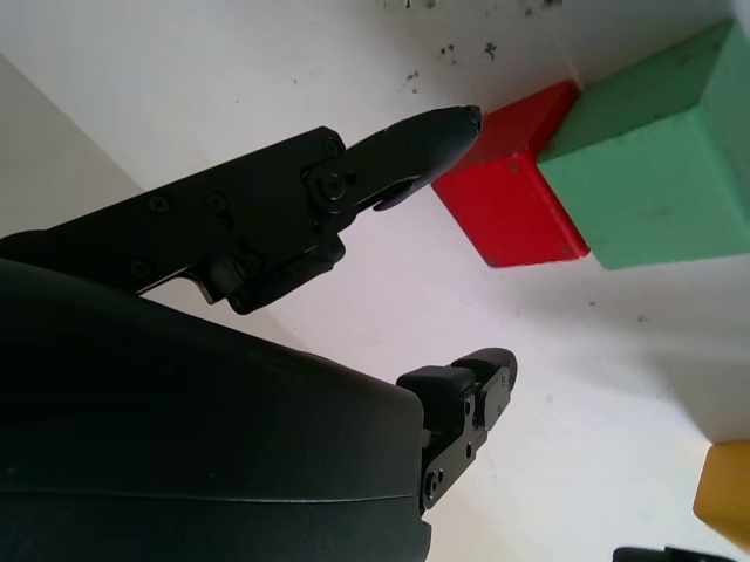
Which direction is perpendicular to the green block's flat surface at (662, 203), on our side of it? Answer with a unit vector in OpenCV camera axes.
(-0.54, 0.72, -0.44)
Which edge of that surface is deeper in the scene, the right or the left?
Left.
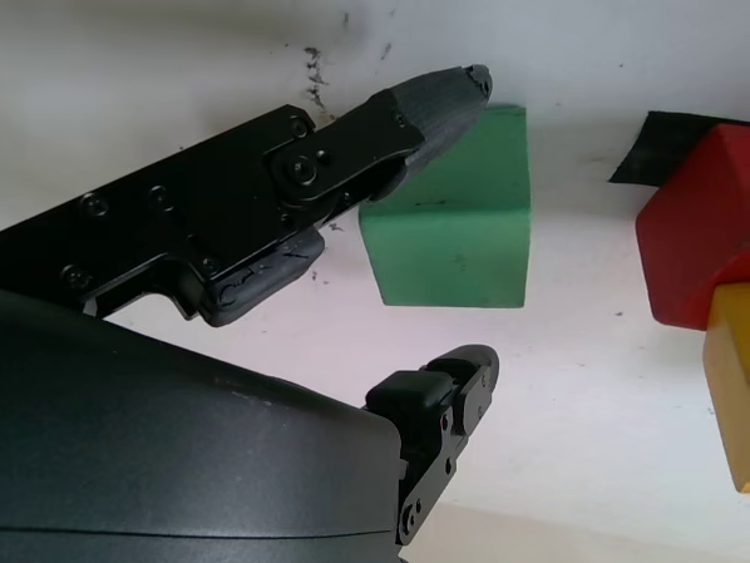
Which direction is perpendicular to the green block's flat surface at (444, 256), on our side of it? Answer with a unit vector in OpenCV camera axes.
(-0.09, 0.79, -0.61)
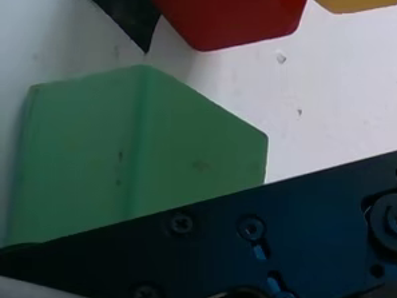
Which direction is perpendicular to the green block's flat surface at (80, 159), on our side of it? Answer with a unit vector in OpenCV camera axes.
(-0.70, -0.32, -0.64)
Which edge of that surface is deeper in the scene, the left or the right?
Left.
